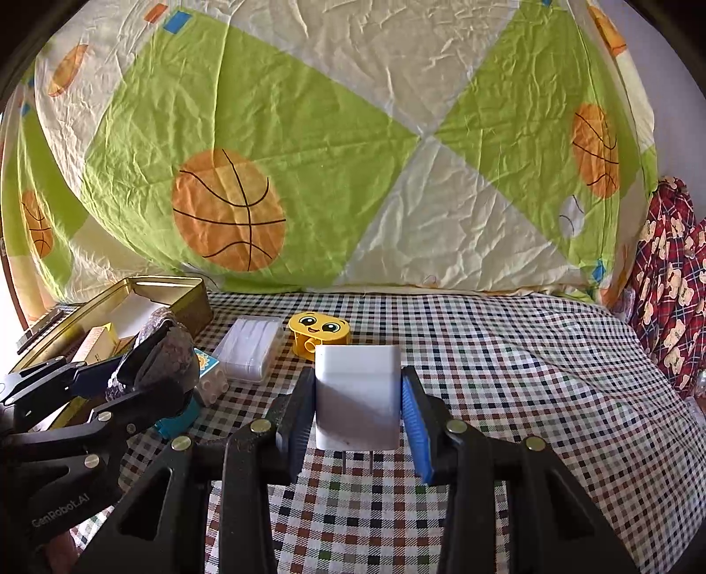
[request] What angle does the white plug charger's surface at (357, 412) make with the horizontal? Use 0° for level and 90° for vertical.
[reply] 55°
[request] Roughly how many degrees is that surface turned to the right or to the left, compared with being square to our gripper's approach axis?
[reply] left by 2°
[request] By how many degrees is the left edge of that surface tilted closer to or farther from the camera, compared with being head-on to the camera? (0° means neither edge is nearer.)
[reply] farther by 2°
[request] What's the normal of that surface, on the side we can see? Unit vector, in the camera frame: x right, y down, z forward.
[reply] (-0.05, -0.17, -0.98)
